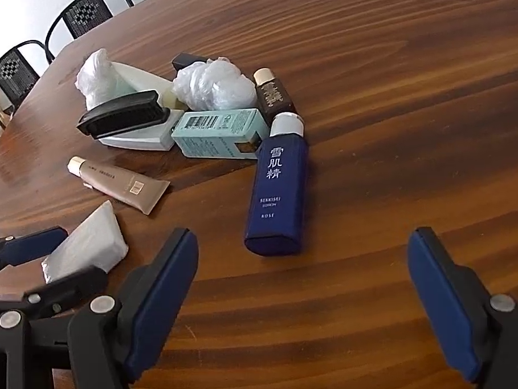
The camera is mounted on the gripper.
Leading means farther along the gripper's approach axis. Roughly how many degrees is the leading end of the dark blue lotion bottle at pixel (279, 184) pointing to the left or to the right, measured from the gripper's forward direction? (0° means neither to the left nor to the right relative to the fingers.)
right by 4 degrees
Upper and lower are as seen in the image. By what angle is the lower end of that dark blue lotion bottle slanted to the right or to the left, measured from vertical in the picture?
left by 7 degrees
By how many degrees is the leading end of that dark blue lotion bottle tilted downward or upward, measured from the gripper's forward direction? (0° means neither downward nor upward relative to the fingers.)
up by 33 degrees
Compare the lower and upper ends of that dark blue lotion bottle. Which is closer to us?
lower
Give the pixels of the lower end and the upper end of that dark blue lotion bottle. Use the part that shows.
(271, 257) and (288, 112)
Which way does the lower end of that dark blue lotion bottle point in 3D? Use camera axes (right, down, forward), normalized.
x=-0.13, y=0.83, z=-0.54
